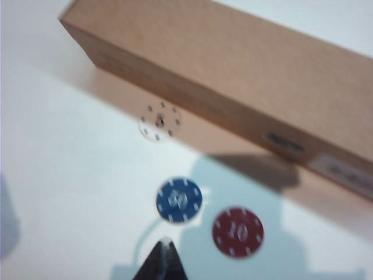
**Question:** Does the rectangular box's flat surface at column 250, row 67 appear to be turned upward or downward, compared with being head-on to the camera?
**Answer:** up

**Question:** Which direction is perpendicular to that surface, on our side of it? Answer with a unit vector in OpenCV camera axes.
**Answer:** x=-0.15, y=-0.27, z=-0.95

